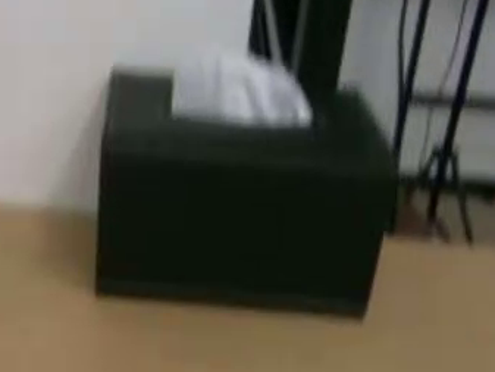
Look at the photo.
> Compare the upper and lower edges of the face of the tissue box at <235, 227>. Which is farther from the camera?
Lower
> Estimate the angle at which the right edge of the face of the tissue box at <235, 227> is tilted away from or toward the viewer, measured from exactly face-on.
6° away
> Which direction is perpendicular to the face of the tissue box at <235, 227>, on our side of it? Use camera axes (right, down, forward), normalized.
[0.11, 0.38, -0.92]
